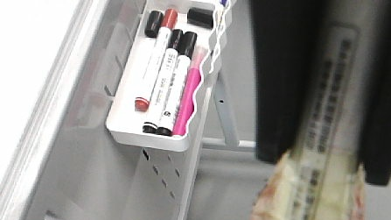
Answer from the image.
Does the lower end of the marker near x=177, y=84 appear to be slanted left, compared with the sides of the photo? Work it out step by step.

Ends: lower x=164, y=135; upper x=191, y=31
Result: Yes.

